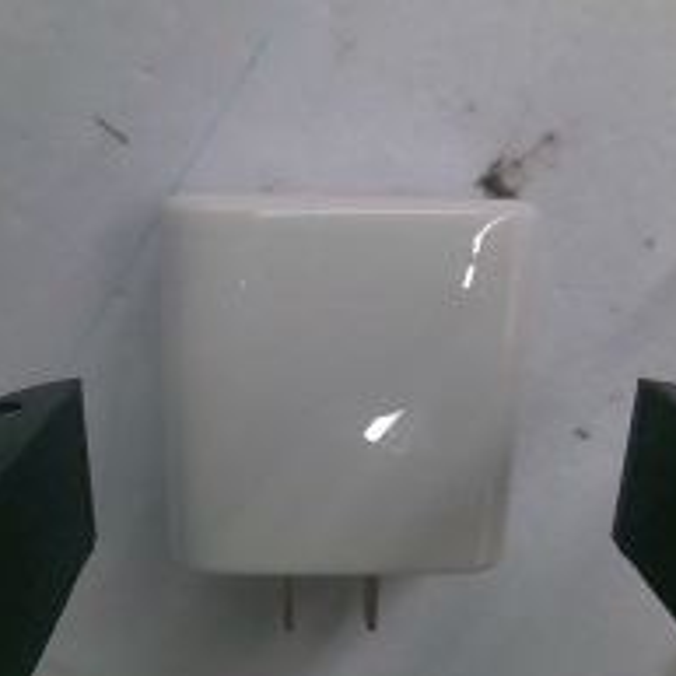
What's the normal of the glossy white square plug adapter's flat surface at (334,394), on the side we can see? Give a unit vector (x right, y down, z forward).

(0.08, 0.17, -0.98)

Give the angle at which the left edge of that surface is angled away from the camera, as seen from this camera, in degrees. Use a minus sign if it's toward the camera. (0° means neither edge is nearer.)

-5

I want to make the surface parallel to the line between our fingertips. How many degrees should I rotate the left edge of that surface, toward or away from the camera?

Turn it away from the camera by 1 degree

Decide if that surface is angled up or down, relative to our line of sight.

Down

